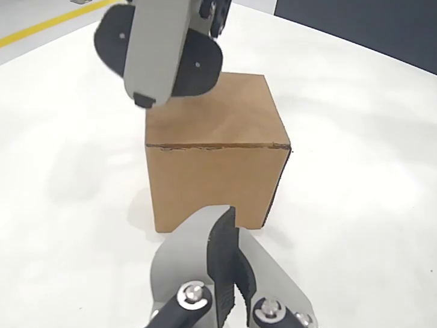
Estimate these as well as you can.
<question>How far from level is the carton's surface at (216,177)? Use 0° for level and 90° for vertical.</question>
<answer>85 degrees</answer>
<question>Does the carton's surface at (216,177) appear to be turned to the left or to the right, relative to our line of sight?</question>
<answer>to the right</answer>
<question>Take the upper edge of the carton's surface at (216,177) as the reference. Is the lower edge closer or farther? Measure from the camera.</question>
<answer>farther</answer>
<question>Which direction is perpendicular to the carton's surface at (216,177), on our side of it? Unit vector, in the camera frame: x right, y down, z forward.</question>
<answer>x=0.12, y=0.61, z=-0.78</answer>
